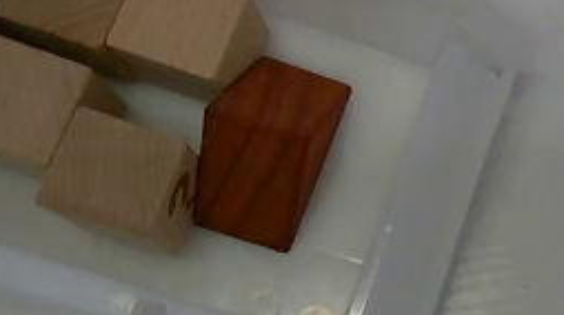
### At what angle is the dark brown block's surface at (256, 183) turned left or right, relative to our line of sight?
20° left

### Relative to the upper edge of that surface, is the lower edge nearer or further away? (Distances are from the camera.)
further away

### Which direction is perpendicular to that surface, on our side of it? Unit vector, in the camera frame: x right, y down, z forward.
(-0.29, 0.40, -0.87)

